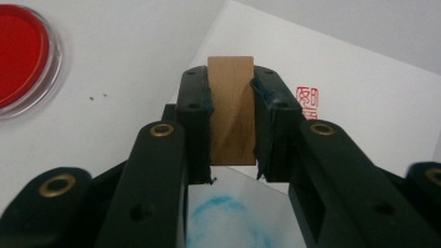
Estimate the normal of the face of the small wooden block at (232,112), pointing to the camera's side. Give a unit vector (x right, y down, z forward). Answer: x=0.05, y=0.04, z=-1.00
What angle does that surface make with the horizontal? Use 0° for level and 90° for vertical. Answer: 15 degrees.
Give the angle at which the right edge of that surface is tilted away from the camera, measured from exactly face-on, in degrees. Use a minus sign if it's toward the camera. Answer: 6
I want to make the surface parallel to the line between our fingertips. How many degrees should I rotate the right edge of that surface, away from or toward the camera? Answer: Turn it 2 degrees toward the camera.
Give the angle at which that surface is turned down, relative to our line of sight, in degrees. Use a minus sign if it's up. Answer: 0
